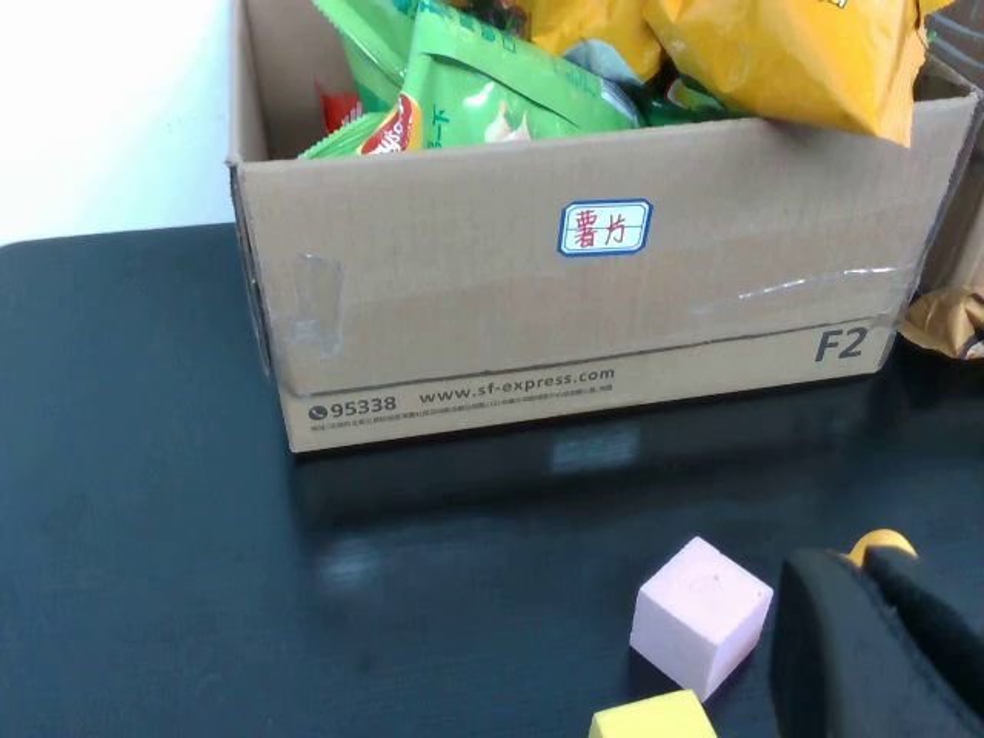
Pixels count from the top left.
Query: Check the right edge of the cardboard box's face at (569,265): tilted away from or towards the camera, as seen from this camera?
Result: away from the camera
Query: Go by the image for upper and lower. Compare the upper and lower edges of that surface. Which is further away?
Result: the lower edge
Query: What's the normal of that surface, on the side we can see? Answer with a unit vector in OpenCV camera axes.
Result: x=0.24, y=0.66, z=-0.72
